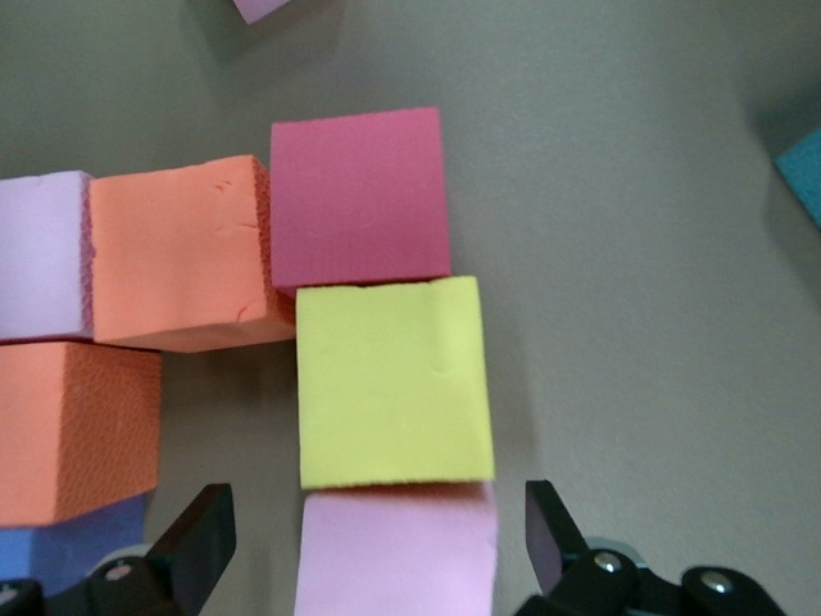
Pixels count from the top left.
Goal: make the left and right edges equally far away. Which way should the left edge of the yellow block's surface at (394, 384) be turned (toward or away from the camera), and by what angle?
turn it 8 deg toward the camera
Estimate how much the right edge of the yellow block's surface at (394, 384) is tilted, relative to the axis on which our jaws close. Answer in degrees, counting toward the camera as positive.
6
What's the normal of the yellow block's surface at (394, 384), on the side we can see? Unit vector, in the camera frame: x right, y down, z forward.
[-0.10, -0.16, -0.98]
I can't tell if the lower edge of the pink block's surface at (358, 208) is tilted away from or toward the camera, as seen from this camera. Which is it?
toward the camera
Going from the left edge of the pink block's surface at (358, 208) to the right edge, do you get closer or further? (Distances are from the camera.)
closer
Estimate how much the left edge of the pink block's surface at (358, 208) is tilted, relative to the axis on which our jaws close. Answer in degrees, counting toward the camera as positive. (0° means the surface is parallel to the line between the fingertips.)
-6
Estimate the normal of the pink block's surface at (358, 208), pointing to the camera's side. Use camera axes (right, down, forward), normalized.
[-0.11, -0.15, -0.98]
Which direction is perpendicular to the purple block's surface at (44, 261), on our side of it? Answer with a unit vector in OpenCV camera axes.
[-0.06, -0.17, -0.98]
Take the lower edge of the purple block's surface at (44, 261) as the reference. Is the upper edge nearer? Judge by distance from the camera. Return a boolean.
false
